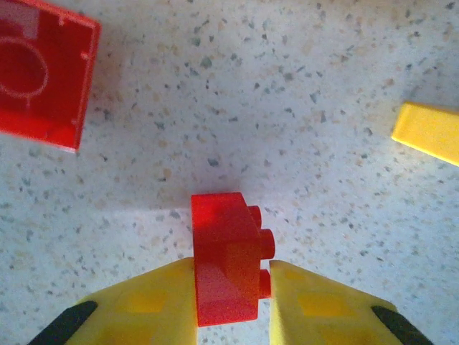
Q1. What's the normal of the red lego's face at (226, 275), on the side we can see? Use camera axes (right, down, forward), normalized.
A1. x=0.14, y=0.32, z=-0.93

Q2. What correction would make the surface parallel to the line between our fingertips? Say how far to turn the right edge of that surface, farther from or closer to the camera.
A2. Turn it 9 degrees closer to the camera.

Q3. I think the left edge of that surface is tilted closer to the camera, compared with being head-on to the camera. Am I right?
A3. Yes.

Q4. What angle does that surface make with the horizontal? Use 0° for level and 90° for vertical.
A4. 6 degrees.

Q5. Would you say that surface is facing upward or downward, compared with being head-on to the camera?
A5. Down.

